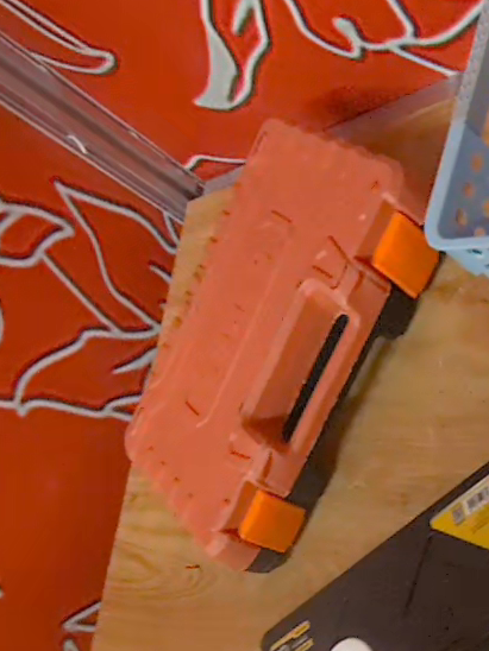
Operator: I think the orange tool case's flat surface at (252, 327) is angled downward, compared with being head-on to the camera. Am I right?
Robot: nope
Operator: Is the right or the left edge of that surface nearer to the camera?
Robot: right
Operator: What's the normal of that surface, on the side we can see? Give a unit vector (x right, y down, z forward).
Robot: (-0.78, -0.39, -0.50)
